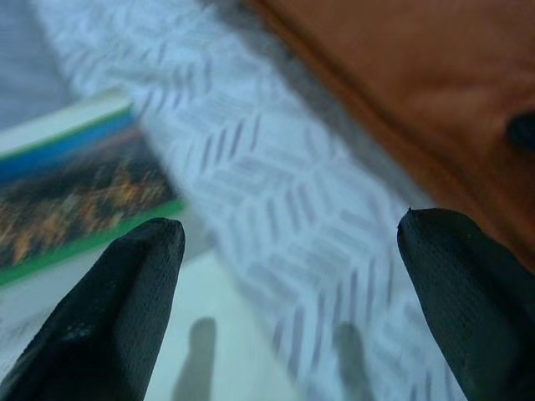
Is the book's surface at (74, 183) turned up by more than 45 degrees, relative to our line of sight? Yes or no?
No.

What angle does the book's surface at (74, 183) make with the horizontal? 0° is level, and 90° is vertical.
1 degree.

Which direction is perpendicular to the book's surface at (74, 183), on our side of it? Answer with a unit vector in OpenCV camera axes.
[0.19, -0.50, -0.84]

